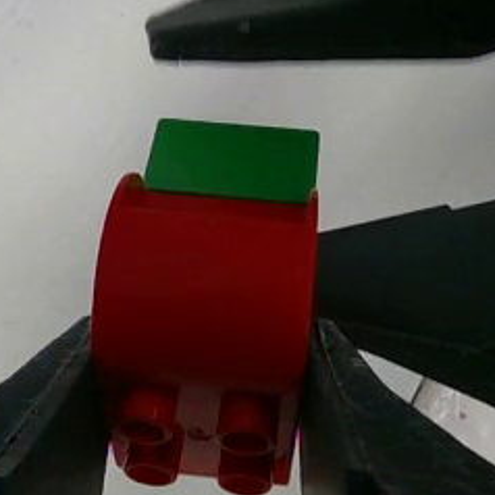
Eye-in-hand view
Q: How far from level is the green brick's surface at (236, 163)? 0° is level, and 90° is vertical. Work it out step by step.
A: Normal (right, down, forward): x=0.03, y=-0.68, z=-0.73
Up: x=0.49, y=0.03, z=-0.87
Result: 51°
